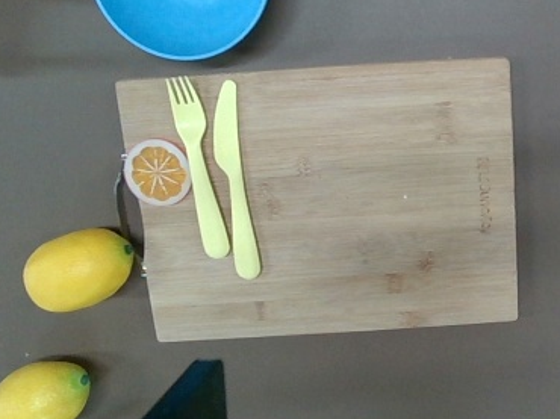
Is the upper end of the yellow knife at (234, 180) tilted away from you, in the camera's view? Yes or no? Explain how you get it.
Ends: upper (219, 81); lower (251, 279)
Axis, lower to upper (right, down, forward): (-0.15, -0.95, -0.26)
Result: No.

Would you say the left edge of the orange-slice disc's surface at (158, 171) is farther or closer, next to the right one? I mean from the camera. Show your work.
Normal (right, down, forward): (-0.23, 0.28, -0.93)
Result: Farther.

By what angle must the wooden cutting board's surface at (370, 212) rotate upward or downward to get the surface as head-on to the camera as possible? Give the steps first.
Normal (right, down, forward): (-0.22, 0.29, -0.93)
Result: Turn it 17 deg upward.

